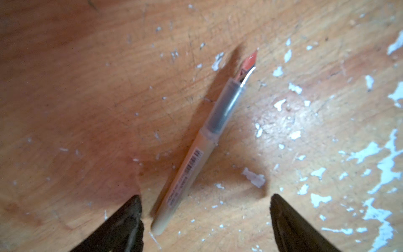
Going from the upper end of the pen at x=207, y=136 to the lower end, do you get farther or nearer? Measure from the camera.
Farther.
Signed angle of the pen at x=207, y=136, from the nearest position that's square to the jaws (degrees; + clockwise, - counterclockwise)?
30
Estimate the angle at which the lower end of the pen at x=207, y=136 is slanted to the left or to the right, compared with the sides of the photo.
Left by 30 degrees.
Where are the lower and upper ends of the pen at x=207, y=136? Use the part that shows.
x=153, y=233 and x=257, y=50
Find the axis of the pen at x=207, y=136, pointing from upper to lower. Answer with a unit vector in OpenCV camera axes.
[-0.48, 0.83, 0.29]
